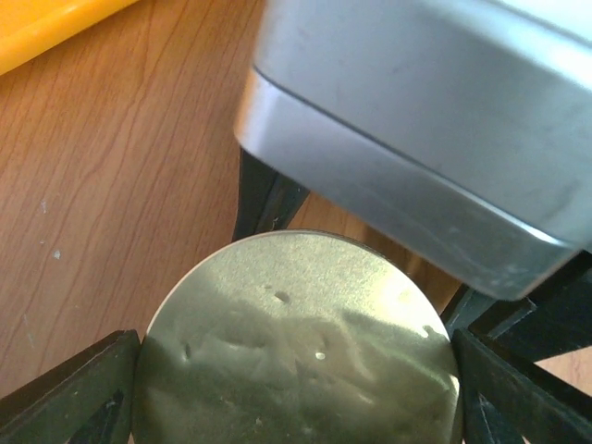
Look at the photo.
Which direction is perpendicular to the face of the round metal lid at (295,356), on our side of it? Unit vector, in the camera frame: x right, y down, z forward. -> x=-0.03, y=-0.14, z=-0.99
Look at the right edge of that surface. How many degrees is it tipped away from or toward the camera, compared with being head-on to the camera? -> Toward by 2 degrees.
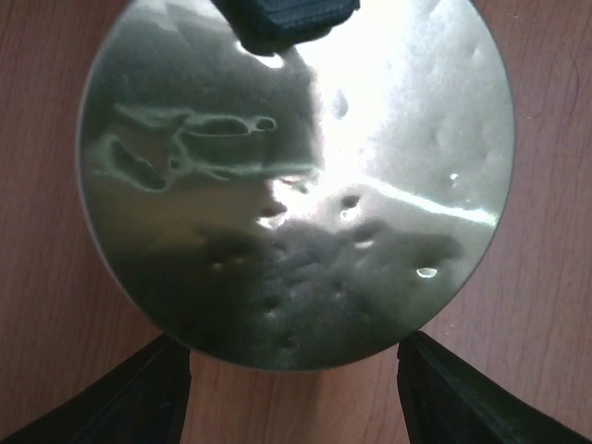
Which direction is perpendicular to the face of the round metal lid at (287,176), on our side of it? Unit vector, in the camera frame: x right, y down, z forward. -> x=0.10, y=0.12, z=-0.99
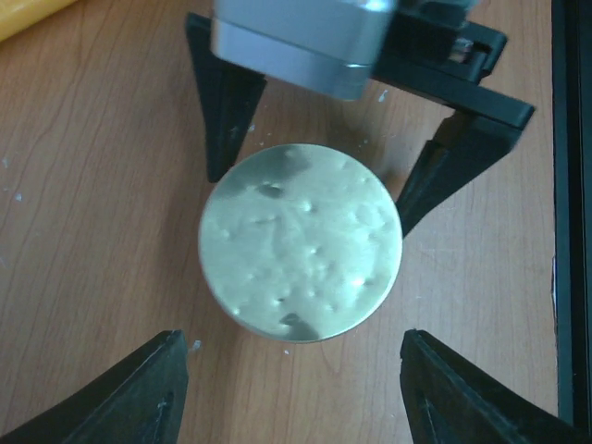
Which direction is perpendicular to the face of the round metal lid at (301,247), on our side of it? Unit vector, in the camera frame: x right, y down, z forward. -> x=0.05, y=-0.25, z=-0.97
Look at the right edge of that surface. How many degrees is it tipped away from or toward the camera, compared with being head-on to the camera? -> Away by 4 degrees.
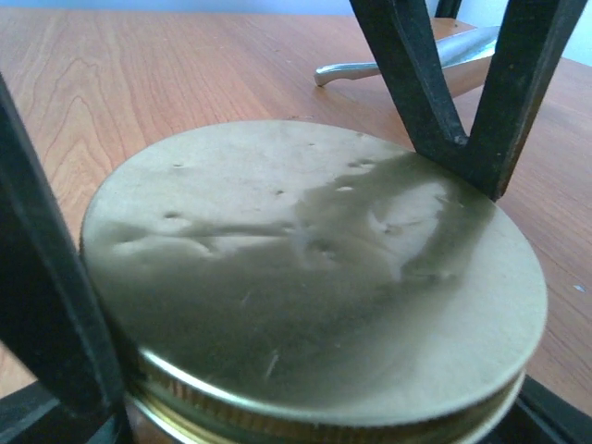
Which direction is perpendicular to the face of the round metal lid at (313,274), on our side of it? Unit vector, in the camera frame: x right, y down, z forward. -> x=0.12, y=-0.77, z=-0.62
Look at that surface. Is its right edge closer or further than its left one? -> Further.
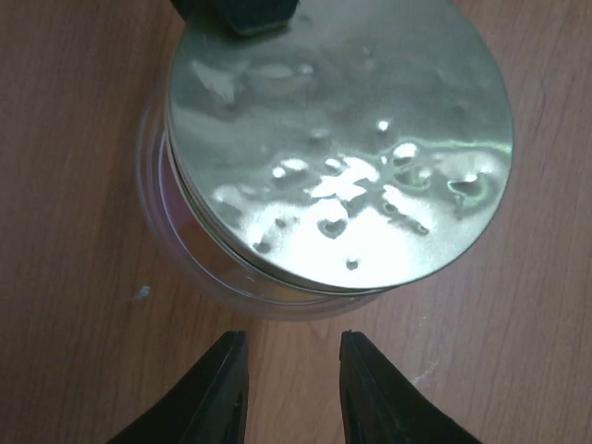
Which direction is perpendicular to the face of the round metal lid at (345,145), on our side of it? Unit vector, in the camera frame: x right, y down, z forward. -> x=0.08, y=-0.09, z=-0.99
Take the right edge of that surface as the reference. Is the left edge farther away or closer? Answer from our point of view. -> Closer.
